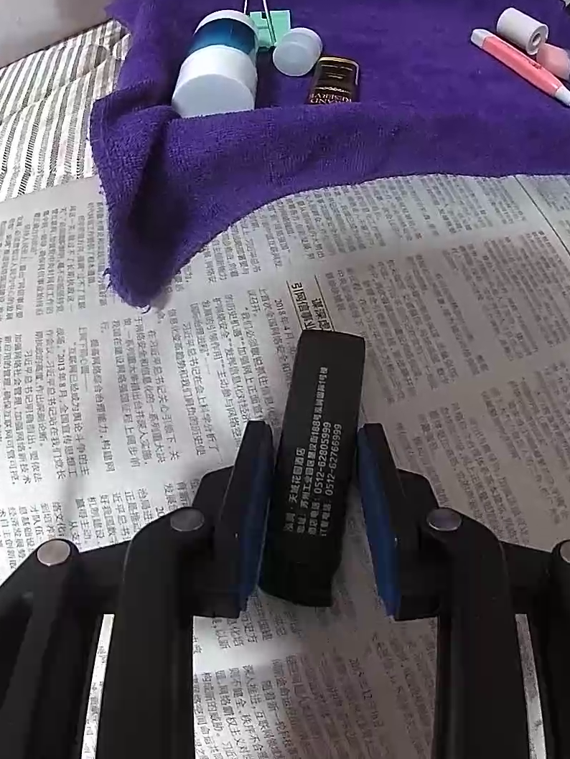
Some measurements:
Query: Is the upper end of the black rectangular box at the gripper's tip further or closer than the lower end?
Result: further
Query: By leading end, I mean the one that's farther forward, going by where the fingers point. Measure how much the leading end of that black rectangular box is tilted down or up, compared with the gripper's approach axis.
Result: up by 48 deg
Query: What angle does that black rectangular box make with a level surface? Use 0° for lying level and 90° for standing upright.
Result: 3 deg
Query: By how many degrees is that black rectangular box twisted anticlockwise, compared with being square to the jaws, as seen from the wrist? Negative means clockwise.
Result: -11
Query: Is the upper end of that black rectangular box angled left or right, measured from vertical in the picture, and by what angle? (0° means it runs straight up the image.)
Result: right by 8 deg
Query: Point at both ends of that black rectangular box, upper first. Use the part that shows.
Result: x=334, y=330 and x=296, y=605
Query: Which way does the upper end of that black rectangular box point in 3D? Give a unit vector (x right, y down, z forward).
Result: (0.16, -0.93, 0.33)
